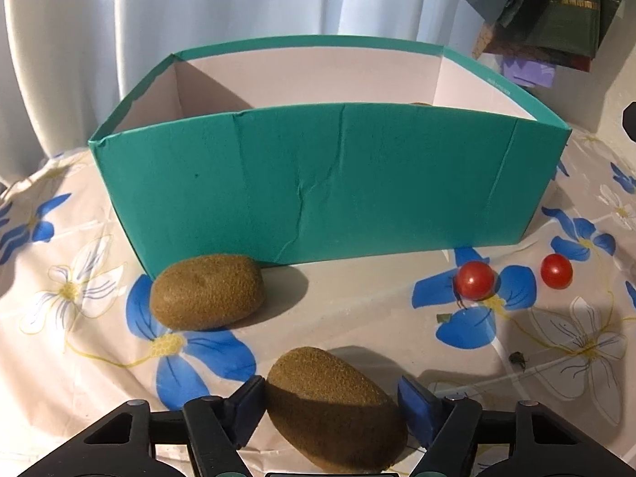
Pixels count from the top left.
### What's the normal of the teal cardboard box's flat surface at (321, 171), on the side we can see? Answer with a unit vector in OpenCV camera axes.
[0.16, 0.69, -0.71]

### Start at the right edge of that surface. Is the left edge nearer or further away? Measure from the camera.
nearer

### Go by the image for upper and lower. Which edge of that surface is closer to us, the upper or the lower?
upper

